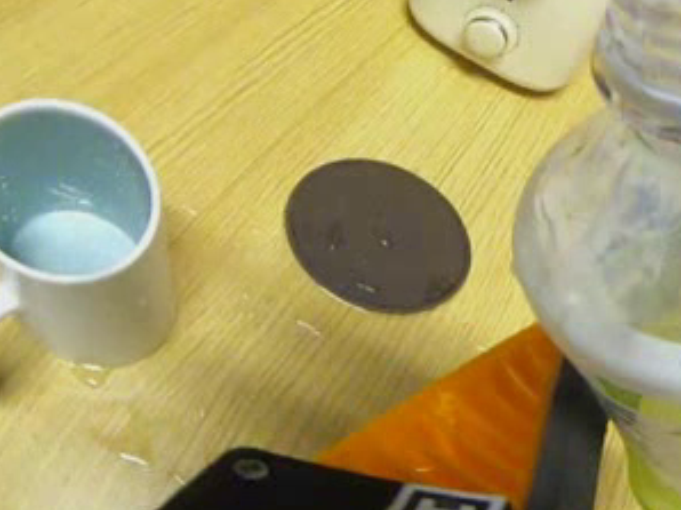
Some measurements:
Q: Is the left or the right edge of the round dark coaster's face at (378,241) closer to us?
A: Left.
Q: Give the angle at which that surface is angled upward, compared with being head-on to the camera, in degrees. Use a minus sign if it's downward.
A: 28
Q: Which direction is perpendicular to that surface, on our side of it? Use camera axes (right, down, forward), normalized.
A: [0.12, -0.44, -0.89]
